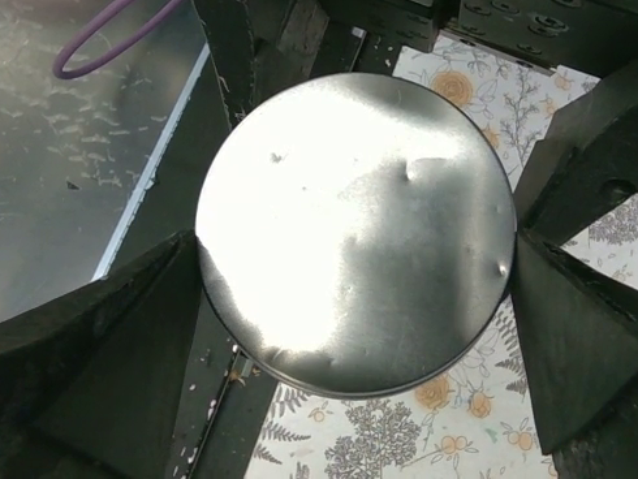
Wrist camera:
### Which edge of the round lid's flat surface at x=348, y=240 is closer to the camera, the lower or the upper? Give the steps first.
Normal (right, down, forward): [-0.08, -0.16, -0.98]
Result: The lower edge

